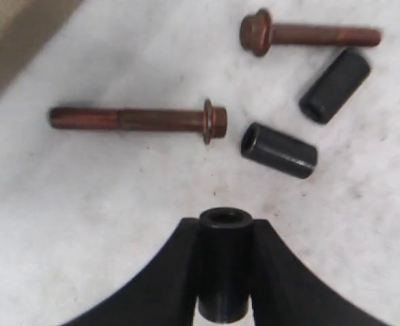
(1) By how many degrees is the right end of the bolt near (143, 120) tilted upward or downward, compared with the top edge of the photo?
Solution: 2° down
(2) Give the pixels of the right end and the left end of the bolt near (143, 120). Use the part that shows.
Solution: (227, 124) and (49, 116)
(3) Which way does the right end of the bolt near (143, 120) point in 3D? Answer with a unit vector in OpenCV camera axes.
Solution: [1.00, 0.03, 0.06]
